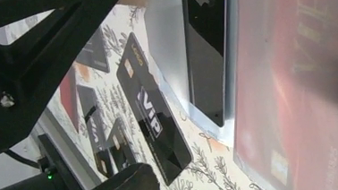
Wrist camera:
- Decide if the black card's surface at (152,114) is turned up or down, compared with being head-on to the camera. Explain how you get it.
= Normal (right, down, forward): [-0.88, 0.27, -0.39]
Result: Down.
